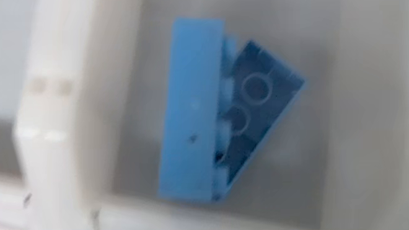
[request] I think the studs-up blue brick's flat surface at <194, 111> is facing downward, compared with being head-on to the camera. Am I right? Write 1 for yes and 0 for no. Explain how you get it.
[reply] Normal (right, down, forward): (0.01, -0.22, -0.98)
Result: 0
